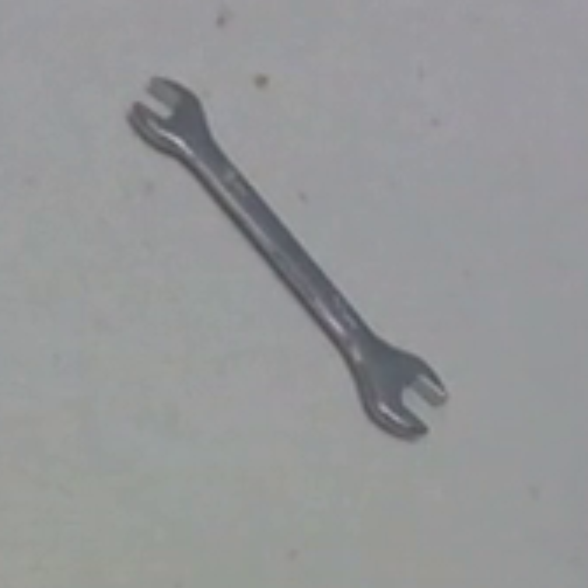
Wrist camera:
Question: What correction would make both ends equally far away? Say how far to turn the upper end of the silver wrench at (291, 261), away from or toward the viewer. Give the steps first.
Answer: Ends: upper (146, 88); lower (429, 429)
Axis, lower to upper (right, down, forward): [-0.65, -0.75, 0.13]
Result: Turn it 9° toward the viewer.

